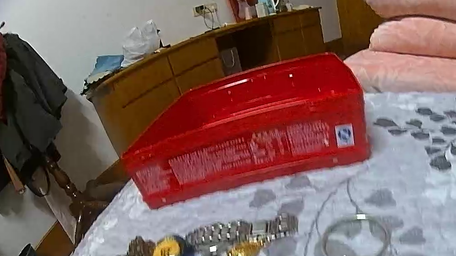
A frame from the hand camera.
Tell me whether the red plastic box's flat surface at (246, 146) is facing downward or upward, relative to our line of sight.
downward
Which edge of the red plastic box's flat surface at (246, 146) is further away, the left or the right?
the left edge
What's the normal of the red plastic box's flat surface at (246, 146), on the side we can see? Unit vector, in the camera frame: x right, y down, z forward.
[-0.20, 0.39, -0.90]
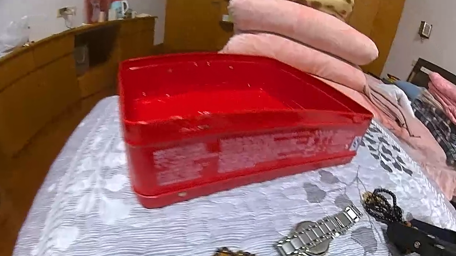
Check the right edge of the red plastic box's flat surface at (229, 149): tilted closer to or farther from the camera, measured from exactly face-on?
farther from the camera
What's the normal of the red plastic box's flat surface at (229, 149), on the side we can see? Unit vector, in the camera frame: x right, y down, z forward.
[0.41, 0.47, -0.78]
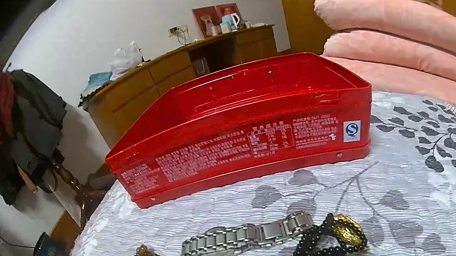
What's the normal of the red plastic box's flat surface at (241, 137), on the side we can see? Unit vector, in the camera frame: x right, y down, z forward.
[-0.08, 0.42, -0.90]
